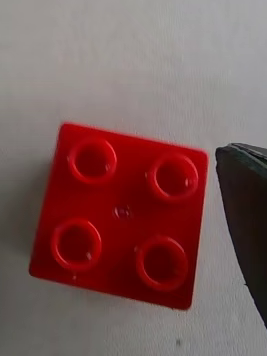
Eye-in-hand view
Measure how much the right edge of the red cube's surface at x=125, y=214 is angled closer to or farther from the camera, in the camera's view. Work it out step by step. Normal (right, down, forward): [0.11, -0.13, -0.99]
Result: 5° farther.
